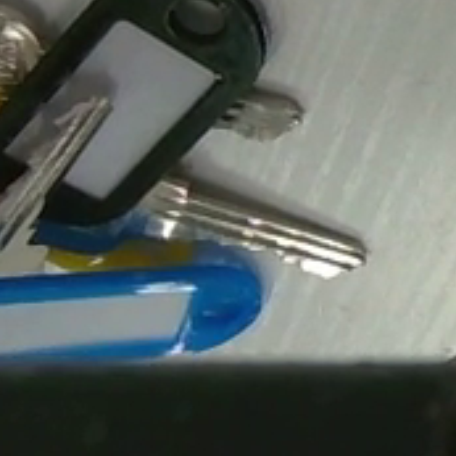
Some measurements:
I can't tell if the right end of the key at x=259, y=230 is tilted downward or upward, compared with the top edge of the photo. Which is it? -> down
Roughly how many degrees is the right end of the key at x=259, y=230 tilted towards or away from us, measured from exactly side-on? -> away by 6 degrees
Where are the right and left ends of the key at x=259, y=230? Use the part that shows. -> x=364, y=263 and x=146, y=194
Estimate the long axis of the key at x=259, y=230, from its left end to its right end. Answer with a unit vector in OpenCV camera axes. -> x=0.93, y=0.35, z=0.09
